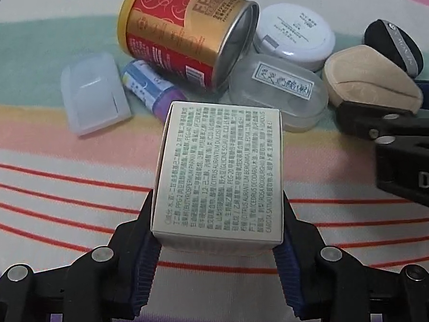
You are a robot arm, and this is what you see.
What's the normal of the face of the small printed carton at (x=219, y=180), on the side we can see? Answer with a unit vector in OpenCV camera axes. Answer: (0.02, -0.37, -0.93)
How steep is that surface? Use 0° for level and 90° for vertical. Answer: 1°
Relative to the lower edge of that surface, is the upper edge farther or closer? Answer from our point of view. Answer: farther
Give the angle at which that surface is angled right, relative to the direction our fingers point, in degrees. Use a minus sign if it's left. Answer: 1
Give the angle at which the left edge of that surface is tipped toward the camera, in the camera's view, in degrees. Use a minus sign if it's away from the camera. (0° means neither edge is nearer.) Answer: 2
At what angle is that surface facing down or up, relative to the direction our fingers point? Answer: up by 44°
